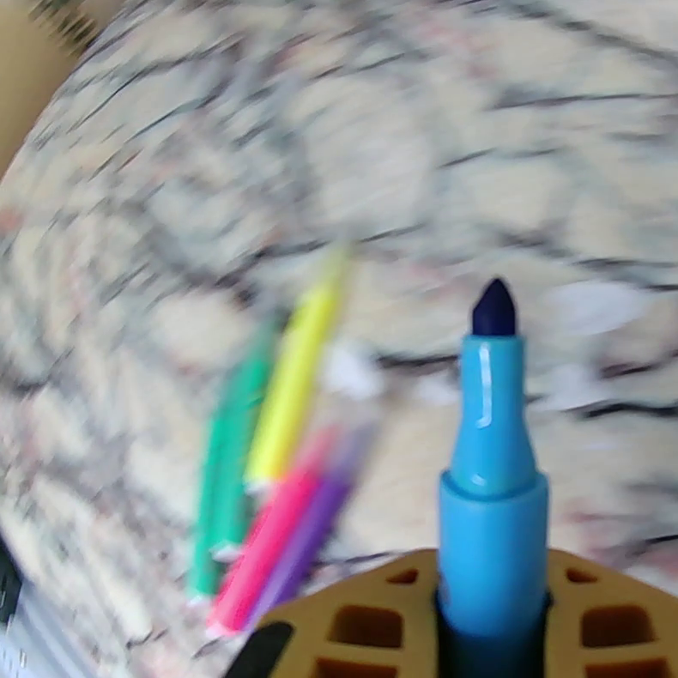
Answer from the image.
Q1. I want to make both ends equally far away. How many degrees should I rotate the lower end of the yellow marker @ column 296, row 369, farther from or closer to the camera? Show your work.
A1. Ends: lower column 260, row 493; upper column 340, row 244
Axis, upper to lower (right, down, forward): [-0.31, 0.92, -0.23]
Result: Turn it farther from the camera by 10°.

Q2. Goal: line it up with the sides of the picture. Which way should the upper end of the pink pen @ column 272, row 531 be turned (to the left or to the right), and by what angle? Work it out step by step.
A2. Ends: upper column 331, row 424; lower column 217, row 635
Result: Turn it left by 28°.

